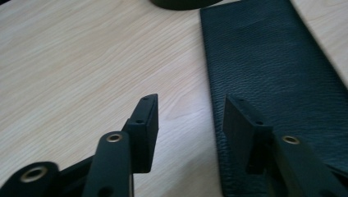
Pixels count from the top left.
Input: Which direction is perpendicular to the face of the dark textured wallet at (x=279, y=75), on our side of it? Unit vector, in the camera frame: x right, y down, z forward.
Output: (-0.20, -0.48, -0.86)
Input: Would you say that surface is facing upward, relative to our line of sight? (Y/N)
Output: Y
